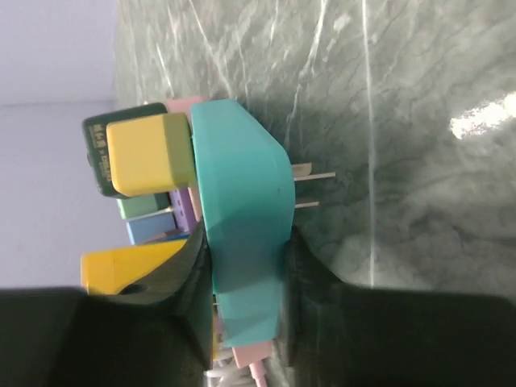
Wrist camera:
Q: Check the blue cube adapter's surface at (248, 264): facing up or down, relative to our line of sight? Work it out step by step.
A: Normal (right, down, forward): x=0.14, y=0.63, z=-0.77
Result: Down
